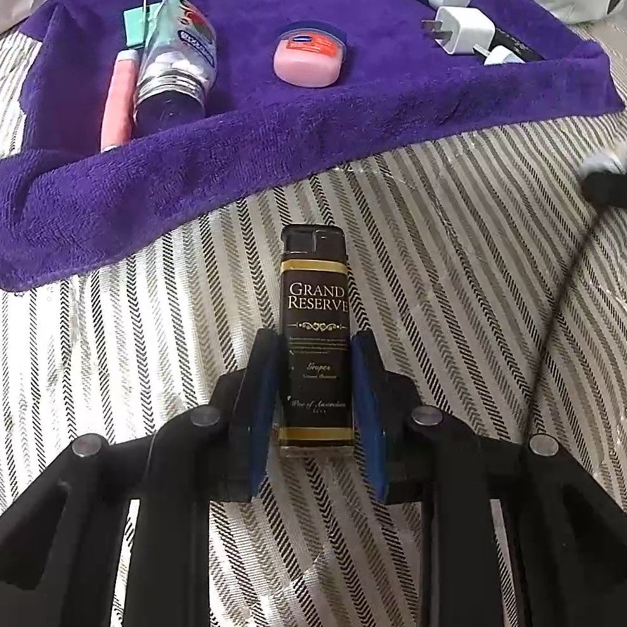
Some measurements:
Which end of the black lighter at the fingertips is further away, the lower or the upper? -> Upper
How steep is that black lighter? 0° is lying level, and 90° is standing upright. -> 2 degrees
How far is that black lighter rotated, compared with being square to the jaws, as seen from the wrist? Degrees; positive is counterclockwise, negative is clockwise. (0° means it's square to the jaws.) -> 3
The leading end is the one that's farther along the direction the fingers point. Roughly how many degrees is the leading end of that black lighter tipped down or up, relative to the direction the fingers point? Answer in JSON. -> {"direction": "up", "degrees": 46}
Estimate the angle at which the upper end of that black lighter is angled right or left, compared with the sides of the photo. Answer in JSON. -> {"direction": "left", "degrees": 2}
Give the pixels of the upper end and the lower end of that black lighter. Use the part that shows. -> column 310, row 224 and column 318, row 450
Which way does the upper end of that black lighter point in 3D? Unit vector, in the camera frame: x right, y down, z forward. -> [-0.03, -0.95, 0.31]
